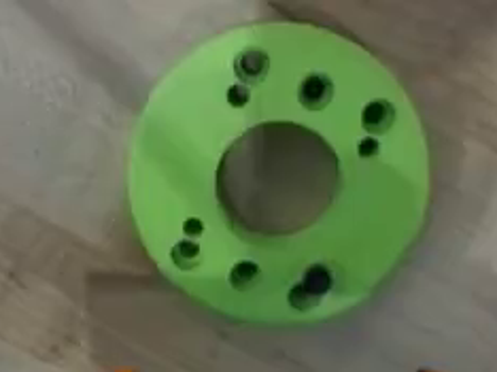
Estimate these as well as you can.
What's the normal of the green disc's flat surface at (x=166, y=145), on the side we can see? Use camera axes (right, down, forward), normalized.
[0.00, 0.20, -0.98]
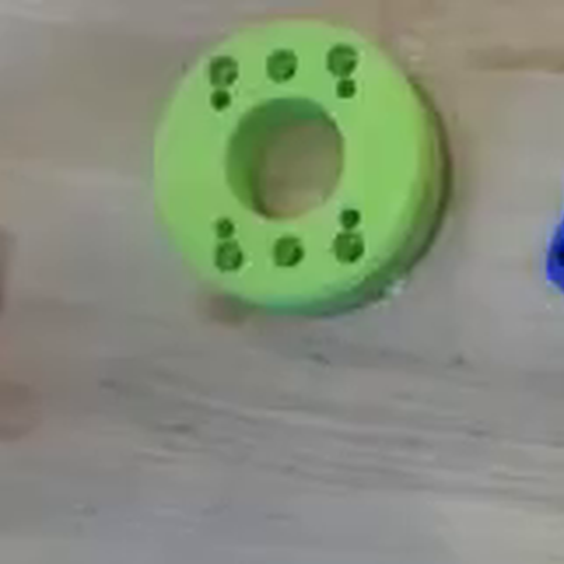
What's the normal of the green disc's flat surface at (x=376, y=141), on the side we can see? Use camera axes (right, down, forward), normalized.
[-0.40, -0.24, -0.88]
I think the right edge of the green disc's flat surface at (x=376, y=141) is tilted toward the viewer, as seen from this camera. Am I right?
Yes
